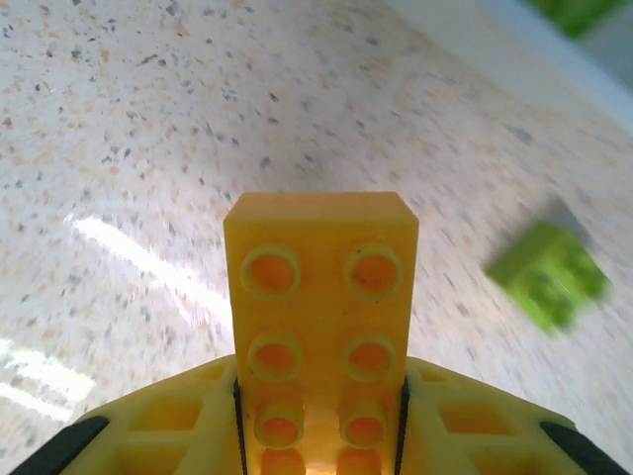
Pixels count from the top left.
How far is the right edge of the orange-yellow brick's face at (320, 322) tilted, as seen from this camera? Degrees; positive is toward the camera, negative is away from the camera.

1

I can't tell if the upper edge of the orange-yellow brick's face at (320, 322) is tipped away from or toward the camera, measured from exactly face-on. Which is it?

Toward.

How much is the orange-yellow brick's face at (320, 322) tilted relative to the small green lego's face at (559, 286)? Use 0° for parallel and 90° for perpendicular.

8°.

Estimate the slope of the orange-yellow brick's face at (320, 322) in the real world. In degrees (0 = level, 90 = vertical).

9°.

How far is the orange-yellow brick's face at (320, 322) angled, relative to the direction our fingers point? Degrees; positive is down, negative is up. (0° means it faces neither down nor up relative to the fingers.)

-9

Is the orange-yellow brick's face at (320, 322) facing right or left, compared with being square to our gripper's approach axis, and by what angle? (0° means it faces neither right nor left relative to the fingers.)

1° left.

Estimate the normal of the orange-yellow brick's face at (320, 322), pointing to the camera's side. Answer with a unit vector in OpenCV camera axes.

x=-0.03, y=0.30, z=-0.95

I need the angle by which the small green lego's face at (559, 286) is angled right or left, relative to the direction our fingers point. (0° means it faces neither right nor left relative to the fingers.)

7° right.

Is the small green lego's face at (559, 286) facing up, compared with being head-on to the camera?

No.

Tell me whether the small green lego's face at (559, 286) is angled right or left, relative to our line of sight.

Right.

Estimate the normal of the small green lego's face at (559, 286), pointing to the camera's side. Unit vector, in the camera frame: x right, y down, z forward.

x=0.10, y=0.27, z=-0.96

